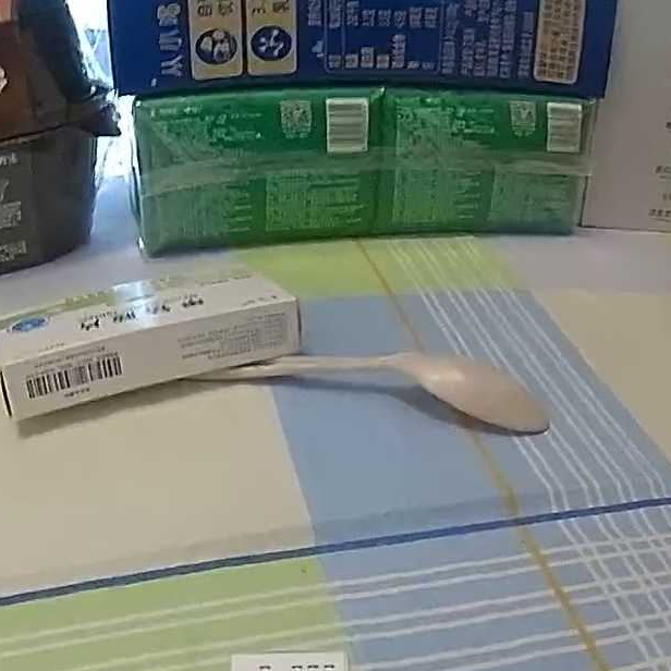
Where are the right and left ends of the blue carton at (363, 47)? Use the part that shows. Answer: (613, 65) and (113, 68)
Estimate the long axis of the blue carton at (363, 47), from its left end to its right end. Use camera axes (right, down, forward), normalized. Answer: [0.97, -0.11, 0.20]
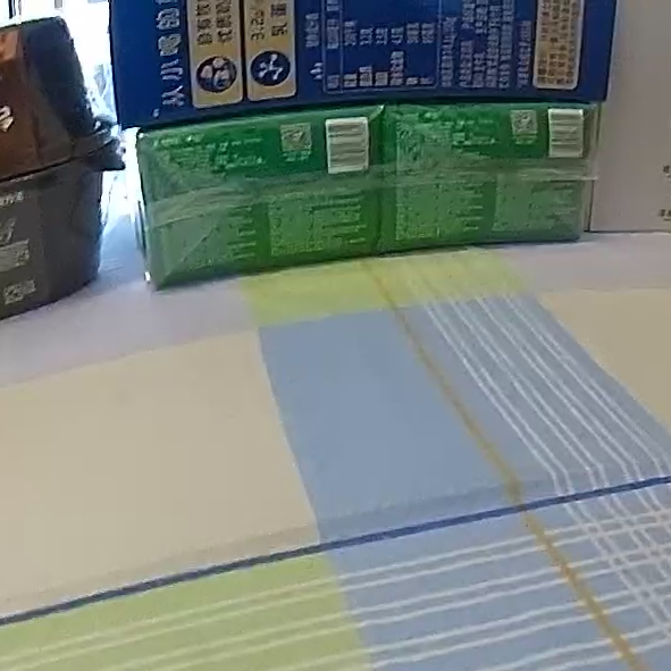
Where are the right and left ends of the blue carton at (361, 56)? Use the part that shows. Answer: (610, 74) and (111, 76)
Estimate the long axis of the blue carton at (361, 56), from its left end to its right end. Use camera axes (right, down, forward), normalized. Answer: [0.97, -0.09, 0.21]
